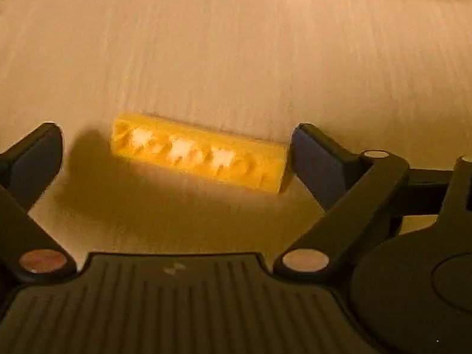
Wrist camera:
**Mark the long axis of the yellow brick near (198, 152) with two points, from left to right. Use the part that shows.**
(112, 129) and (285, 172)

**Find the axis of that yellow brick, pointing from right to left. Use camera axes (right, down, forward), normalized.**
(-0.96, -0.24, 0.11)

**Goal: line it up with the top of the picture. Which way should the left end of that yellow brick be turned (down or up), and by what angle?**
turn it 14 degrees down

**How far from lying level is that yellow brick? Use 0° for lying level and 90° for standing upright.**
1 degree

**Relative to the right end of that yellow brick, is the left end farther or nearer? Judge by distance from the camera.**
farther

